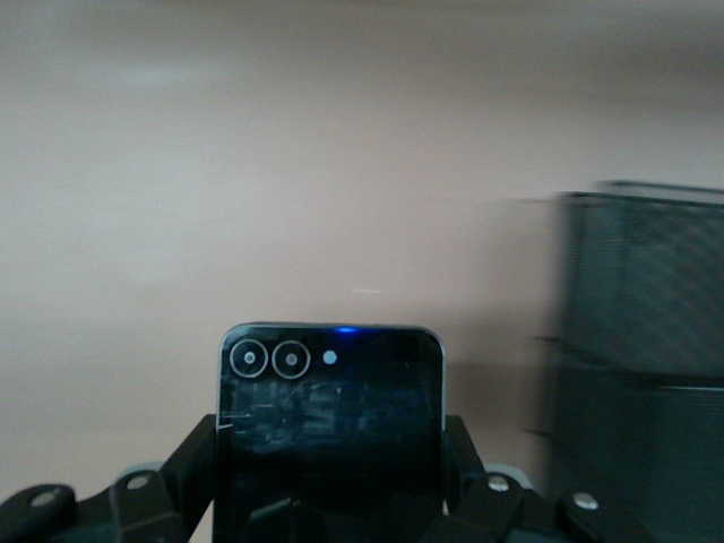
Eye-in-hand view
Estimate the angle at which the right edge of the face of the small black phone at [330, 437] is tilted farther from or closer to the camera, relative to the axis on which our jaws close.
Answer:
1° farther
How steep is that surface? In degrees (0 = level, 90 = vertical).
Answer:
6°
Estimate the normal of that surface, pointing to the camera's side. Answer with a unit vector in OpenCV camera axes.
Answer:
x=0.02, y=-0.08, z=-1.00
